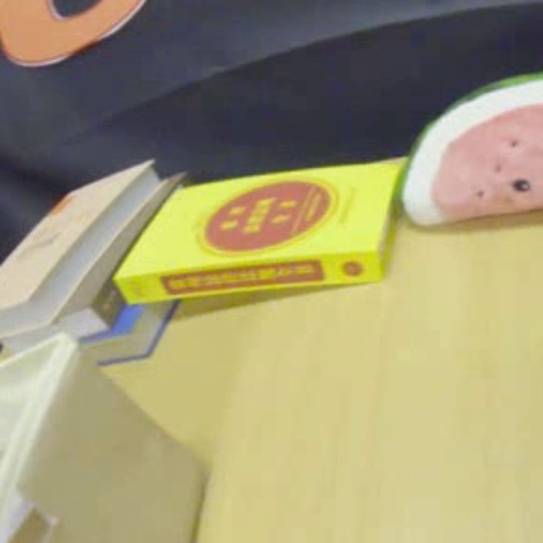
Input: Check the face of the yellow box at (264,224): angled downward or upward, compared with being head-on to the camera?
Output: upward
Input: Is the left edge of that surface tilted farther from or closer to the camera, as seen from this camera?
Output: farther from the camera
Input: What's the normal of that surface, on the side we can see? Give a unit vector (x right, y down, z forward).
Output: x=-0.27, y=-0.76, z=-0.59
